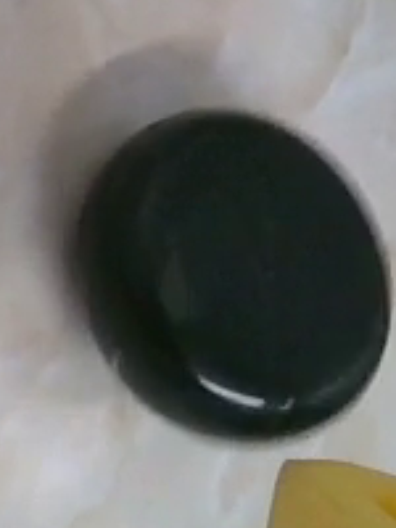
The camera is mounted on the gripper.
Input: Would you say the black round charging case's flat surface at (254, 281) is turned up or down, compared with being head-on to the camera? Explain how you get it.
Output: Normal (right, down, forward): (0.56, -0.14, -0.82)
Result: up
